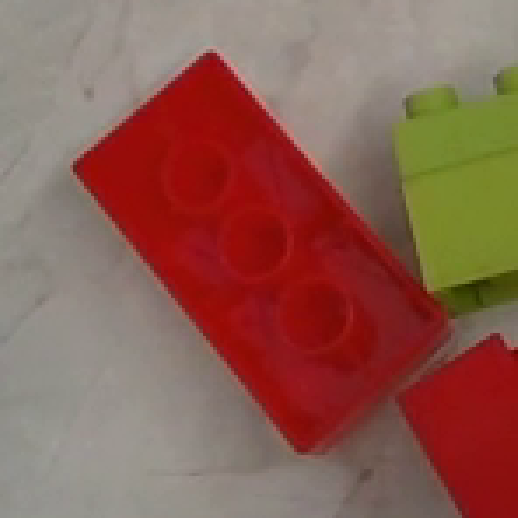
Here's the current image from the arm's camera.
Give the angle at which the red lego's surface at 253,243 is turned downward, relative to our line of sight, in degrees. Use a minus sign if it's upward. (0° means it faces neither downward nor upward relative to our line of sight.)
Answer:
-10
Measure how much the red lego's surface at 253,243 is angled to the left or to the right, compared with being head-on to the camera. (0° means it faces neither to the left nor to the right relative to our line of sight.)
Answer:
8° left
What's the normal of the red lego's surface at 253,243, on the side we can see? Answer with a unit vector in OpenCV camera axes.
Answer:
x=-0.14, y=-0.16, z=-0.98
